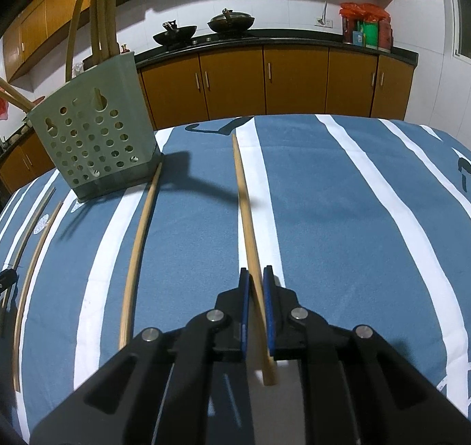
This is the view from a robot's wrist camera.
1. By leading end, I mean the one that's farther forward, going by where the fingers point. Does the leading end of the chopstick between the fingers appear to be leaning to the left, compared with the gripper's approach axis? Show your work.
Ends: upper (235, 133); lower (271, 385)
Axis, lower to upper (right, down, forward): x=-0.06, y=-0.72, z=0.69
Fingers: x=0.09, y=-0.25, z=0.96
Result: yes
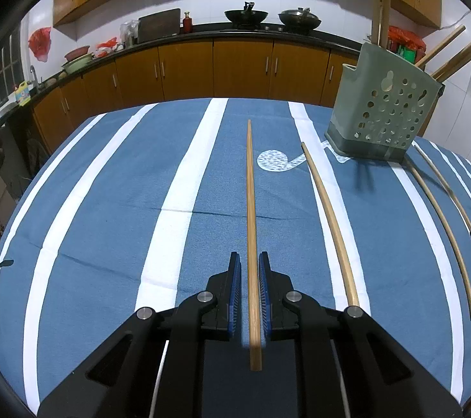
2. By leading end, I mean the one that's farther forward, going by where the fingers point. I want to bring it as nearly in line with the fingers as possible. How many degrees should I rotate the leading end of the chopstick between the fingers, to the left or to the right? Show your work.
Ends: upper (248, 119); lower (255, 371)
Axis, lower to upper (right, down, forward): x=0.03, y=-0.77, z=0.64
Fingers: x=0.06, y=-0.27, z=0.96
Result: turn it 1 degree right
